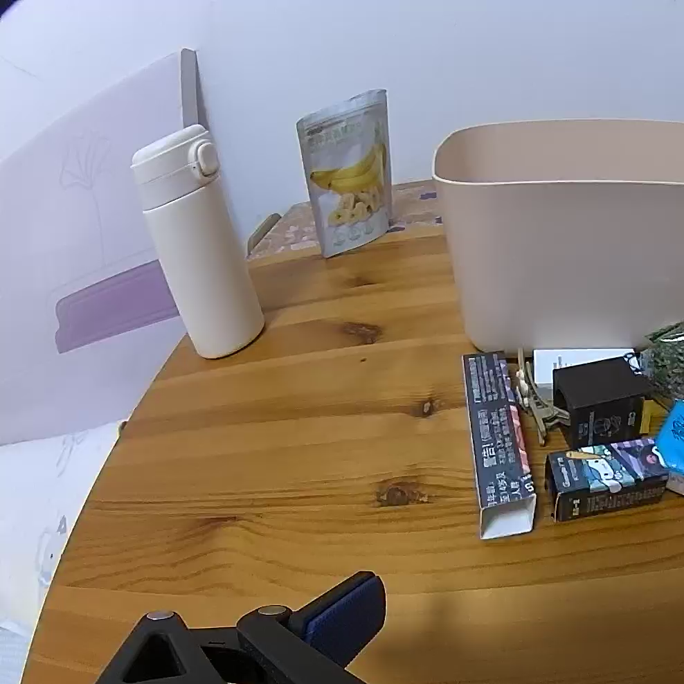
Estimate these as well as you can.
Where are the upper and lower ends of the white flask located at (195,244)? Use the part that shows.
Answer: (166,135) and (235,351)
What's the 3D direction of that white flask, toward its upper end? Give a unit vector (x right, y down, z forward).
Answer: (-0.25, -0.81, -0.53)
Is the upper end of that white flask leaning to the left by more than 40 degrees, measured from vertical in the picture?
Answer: No.
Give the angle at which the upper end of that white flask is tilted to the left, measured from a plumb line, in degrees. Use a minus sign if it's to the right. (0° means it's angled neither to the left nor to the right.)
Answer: -1
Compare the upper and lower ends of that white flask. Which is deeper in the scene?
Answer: The lower end.
